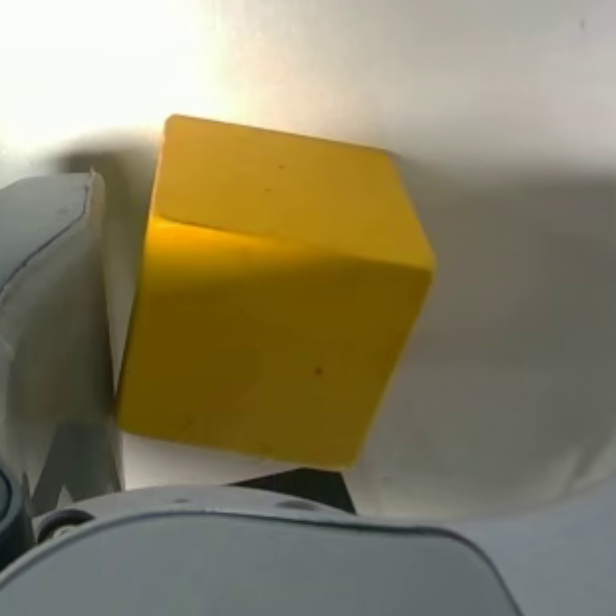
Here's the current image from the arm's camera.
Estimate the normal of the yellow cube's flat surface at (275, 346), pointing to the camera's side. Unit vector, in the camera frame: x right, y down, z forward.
x=0.04, y=0.53, z=-0.85

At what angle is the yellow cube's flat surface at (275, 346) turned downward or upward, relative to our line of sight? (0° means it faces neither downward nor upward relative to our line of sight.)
35° downward

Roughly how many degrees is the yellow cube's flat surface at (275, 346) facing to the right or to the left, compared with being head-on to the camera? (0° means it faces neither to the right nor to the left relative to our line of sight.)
0°

